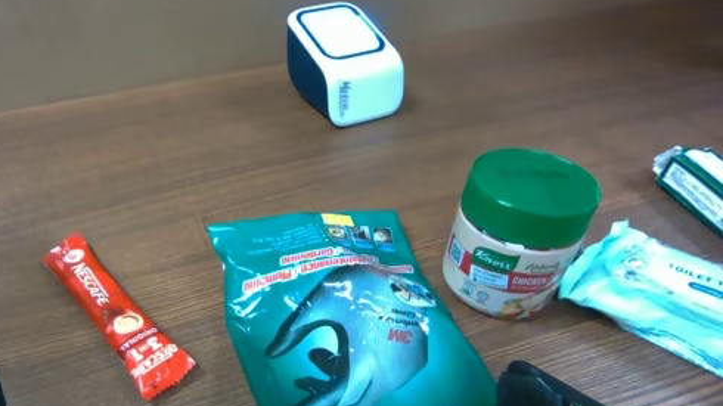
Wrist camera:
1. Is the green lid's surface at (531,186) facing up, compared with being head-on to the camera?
Yep.
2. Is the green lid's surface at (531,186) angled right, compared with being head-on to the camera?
Yep.
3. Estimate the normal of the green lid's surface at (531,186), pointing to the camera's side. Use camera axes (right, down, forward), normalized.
x=0.08, y=-0.76, z=-0.64
